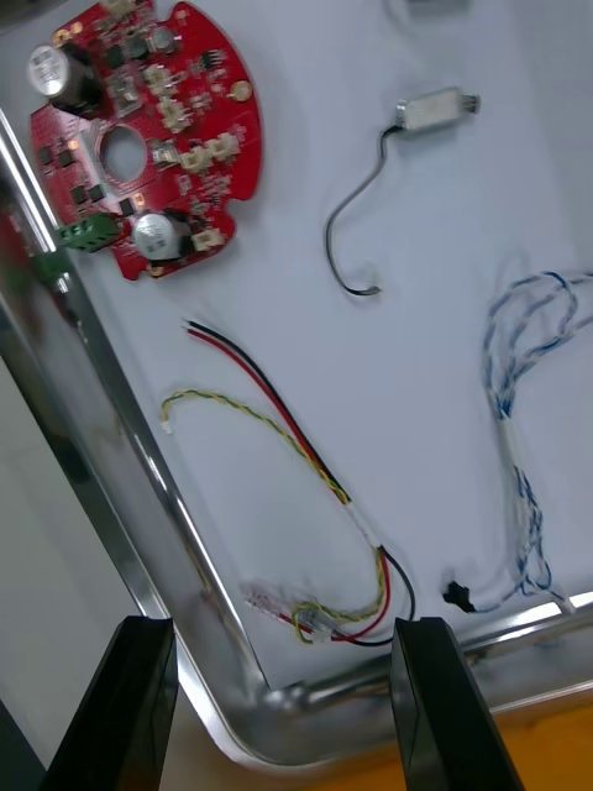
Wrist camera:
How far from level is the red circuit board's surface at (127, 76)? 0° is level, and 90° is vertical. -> 11°
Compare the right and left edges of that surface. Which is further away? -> The left edge
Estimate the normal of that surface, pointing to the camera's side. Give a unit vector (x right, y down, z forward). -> x=-0.21, y=0.30, z=-0.93
